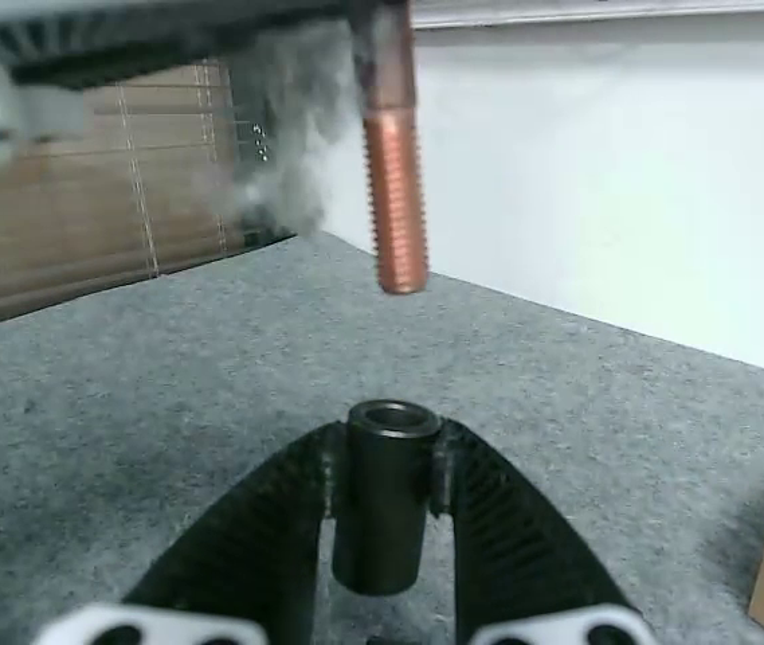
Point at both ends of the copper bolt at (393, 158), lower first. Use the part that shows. (405, 293) and (380, 5)
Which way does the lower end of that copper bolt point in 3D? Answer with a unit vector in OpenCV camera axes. (0.09, 0.97, 0.24)
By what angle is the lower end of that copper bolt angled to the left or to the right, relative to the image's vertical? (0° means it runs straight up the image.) 5 deg right
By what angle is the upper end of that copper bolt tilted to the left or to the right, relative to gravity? 3 deg left
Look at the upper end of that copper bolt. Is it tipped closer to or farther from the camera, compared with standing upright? farther
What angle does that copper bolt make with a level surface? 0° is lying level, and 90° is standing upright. 80 deg
